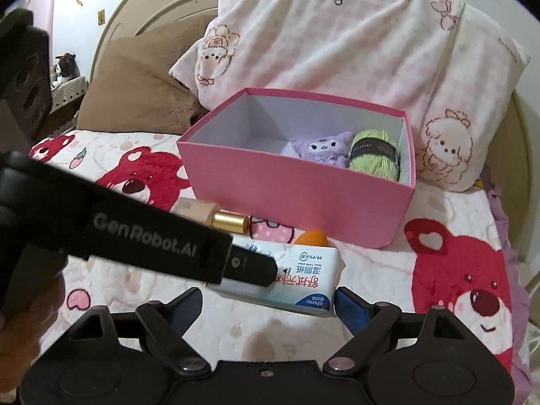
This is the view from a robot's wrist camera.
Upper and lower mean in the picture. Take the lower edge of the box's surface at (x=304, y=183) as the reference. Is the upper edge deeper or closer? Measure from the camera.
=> Closer
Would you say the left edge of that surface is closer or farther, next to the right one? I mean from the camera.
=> Farther
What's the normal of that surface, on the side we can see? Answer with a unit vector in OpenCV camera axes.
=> x=-0.38, y=0.65, z=-0.66
